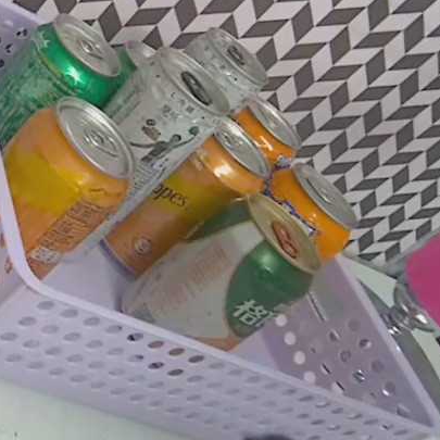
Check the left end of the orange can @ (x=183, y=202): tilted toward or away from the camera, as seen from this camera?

Away.

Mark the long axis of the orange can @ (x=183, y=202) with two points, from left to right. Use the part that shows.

(x=115, y=261) and (x=254, y=139)

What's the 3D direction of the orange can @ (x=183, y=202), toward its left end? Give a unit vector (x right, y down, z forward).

x=-0.67, y=0.58, z=0.45

